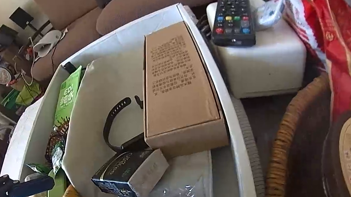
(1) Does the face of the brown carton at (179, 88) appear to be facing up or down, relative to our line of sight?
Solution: up
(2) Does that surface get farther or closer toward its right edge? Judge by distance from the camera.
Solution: closer
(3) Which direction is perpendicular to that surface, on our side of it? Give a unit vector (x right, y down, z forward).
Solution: x=-0.35, y=-0.62, z=-0.70
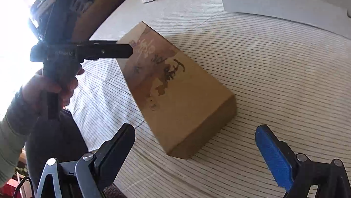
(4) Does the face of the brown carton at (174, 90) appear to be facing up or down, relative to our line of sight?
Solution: up
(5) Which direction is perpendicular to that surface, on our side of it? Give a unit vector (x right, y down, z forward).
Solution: x=-0.38, y=-0.44, z=-0.81
